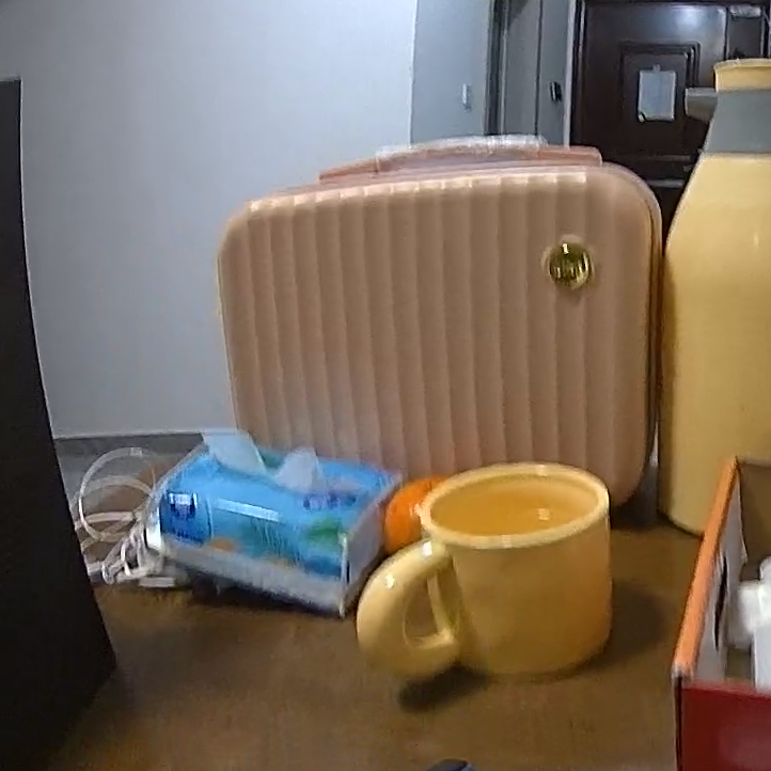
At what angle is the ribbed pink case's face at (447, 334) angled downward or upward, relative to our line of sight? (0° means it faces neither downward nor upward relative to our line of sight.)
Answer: 11° downward.
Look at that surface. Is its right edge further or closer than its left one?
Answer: Closer.
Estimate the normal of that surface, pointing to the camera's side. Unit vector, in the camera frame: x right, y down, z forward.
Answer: (-0.37, 0.25, -0.89)
